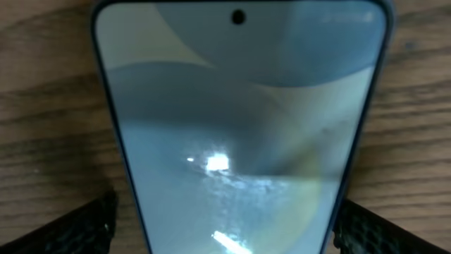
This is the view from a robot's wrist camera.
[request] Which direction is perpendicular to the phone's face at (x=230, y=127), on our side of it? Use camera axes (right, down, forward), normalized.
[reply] x=-0.02, y=0.45, z=-0.89
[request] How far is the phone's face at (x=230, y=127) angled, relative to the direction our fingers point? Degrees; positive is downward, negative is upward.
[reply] 1
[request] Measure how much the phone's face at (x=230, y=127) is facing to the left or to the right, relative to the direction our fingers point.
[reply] 1 deg to the left.
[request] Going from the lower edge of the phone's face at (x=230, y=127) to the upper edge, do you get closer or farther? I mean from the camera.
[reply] Closer.
